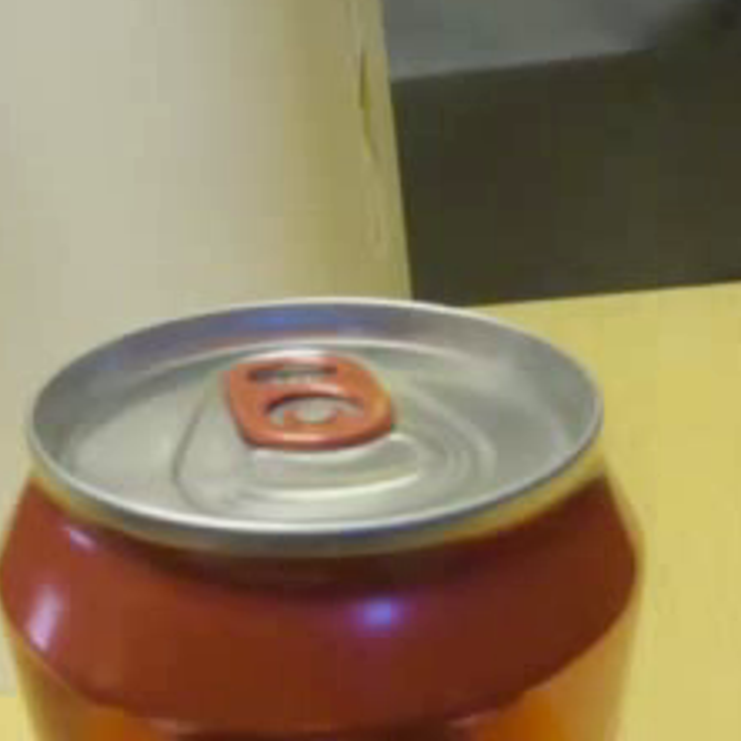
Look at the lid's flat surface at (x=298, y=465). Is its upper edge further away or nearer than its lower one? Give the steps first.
Normal (right, down, forward): [-0.02, -0.88, -0.47]
Result: Further away
